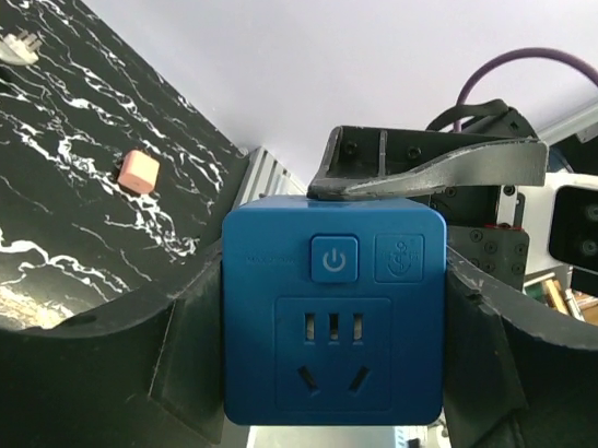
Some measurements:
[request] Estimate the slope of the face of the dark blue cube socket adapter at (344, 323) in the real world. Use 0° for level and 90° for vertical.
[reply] 66 degrees
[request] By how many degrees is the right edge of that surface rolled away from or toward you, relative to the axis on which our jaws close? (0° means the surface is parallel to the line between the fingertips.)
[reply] toward me by 1 degree
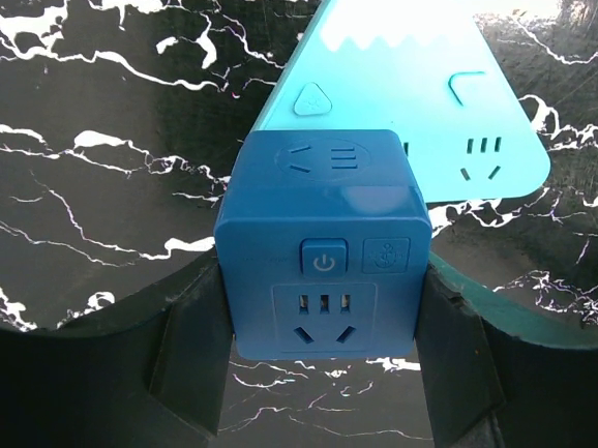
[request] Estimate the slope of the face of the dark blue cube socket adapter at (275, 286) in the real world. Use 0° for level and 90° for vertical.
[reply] 11 degrees
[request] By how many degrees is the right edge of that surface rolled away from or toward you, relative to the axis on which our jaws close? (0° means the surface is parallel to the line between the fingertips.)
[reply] away from me by 1 degree
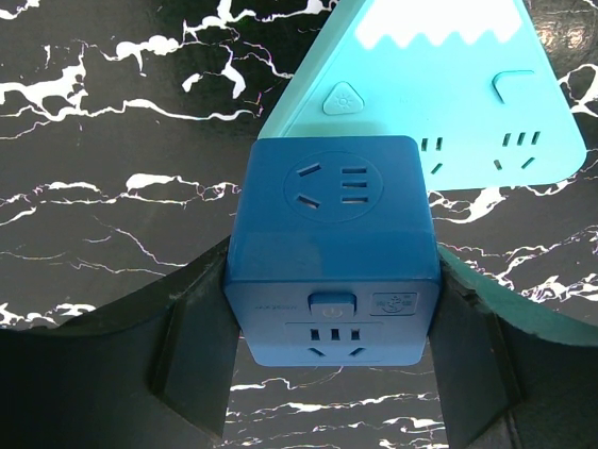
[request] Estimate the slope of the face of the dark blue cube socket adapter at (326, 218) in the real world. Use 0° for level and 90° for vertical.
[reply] 71 degrees
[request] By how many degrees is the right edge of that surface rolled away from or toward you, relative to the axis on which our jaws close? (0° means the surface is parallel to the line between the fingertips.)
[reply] toward me by 2 degrees
